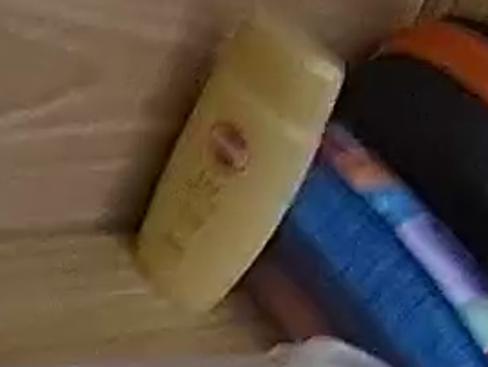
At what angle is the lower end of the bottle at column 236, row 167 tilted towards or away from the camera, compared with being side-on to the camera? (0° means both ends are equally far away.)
20 degrees away
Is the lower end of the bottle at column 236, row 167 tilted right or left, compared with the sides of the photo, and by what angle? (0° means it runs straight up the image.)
26 degrees left
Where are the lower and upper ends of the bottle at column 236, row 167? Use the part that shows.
column 167, row 298 and column 298, row 33
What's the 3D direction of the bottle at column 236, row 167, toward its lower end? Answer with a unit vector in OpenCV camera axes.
x=-0.48, y=0.81, z=0.35
